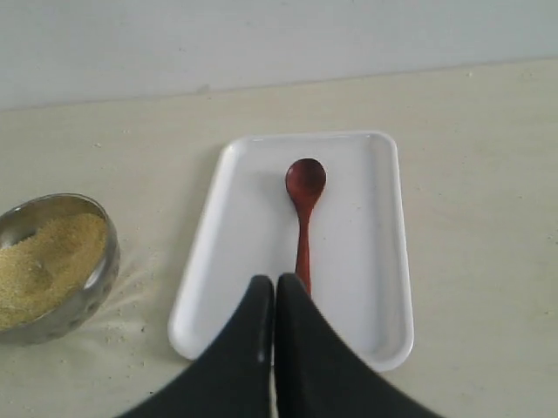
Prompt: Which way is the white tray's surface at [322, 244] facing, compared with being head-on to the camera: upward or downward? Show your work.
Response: Normal (right, down, forward): [-0.15, -0.64, -0.75]
Result: up

